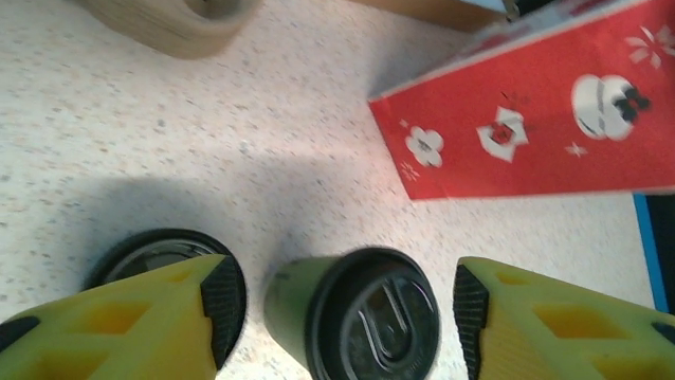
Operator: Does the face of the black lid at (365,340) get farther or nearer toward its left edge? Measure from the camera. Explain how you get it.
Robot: Normal (right, down, forward): (0.54, -0.04, -0.84)
Result: Nearer
